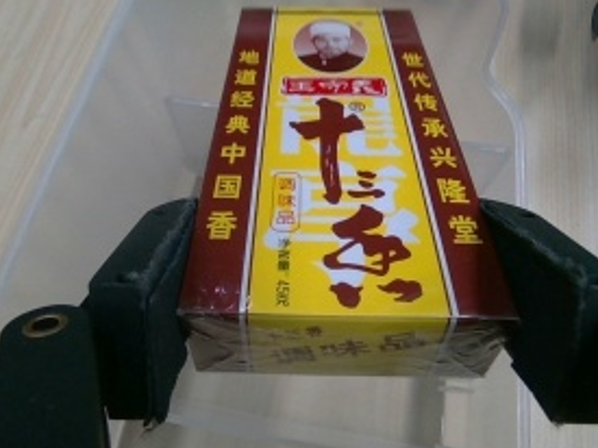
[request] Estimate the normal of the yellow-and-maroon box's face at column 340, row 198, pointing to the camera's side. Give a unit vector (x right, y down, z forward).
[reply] (0.02, -0.62, -0.79)
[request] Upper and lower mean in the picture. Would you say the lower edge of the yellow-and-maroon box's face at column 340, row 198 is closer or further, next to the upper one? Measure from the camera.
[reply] Closer.
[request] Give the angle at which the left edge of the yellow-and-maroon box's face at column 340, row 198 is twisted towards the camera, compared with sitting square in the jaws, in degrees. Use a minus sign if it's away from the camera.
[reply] 1
